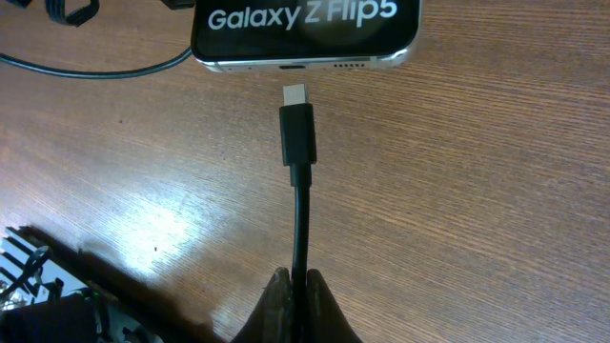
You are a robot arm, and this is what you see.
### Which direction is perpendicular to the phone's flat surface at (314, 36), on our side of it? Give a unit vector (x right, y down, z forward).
x=-0.29, y=-0.07, z=-0.96

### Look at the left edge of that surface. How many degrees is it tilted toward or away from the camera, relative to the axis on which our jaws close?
17° away

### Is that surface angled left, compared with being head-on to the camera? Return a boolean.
true

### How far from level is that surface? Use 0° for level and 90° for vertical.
7°

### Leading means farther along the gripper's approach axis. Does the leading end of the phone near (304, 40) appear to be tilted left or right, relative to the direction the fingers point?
left

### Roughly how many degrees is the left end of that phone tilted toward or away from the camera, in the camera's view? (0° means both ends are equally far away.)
20° away

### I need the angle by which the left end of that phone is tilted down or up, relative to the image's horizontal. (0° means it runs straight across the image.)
2° down

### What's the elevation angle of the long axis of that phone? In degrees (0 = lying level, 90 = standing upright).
7°

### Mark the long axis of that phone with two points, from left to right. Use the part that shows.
(191, 44) and (418, 36)

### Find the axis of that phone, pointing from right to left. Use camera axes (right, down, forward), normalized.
x=-0.95, y=-0.09, z=0.29

